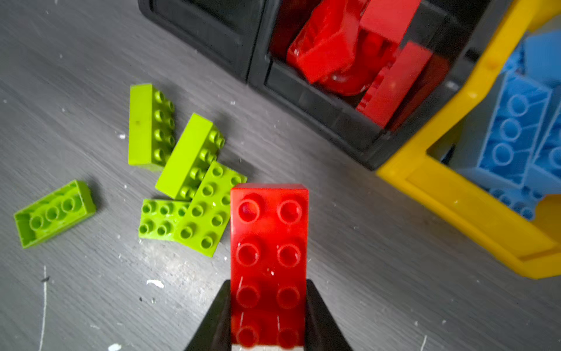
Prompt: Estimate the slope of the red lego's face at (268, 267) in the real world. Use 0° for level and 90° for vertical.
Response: 9°

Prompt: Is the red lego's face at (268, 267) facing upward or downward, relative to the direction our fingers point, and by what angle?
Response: 26° up

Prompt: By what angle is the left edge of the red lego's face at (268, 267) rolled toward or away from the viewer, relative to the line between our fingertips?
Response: 3° away

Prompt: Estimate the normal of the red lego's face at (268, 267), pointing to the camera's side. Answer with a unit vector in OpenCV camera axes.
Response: x=0.01, y=0.01, z=-1.00

